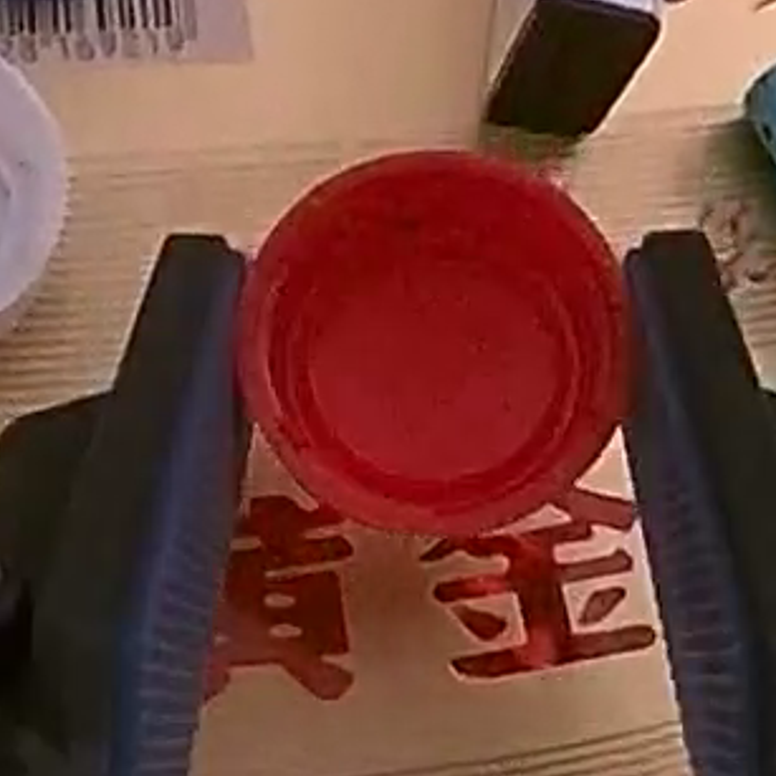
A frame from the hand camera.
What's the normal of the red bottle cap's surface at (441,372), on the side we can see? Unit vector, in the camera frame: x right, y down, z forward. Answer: [0.00, -0.09, -1.00]
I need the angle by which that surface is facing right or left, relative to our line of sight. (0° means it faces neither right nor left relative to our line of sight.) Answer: right by 2 degrees
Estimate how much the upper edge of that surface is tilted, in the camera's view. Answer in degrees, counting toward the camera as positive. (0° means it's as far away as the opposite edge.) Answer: -5
